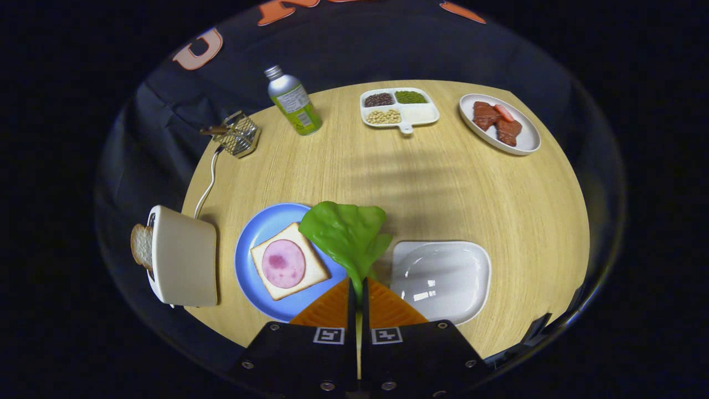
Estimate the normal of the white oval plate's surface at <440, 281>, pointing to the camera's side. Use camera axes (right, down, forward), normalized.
[-0.25, -0.33, -0.91]
